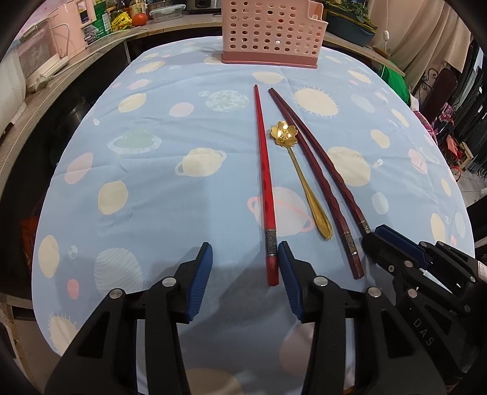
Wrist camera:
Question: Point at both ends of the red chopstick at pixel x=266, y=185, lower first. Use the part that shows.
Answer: x=273, y=286 and x=255, y=85

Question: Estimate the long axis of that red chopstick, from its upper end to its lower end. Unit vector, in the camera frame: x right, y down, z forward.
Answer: [0.01, 0.89, -0.46]

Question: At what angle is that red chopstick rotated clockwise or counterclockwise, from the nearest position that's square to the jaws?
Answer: counterclockwise by 1 degree

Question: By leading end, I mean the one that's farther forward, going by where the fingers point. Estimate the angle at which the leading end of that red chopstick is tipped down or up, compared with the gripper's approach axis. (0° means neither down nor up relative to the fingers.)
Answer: up by 47 degrees

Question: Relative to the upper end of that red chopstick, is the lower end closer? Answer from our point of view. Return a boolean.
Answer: true

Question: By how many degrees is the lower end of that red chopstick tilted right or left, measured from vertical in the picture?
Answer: right by 5 degrees

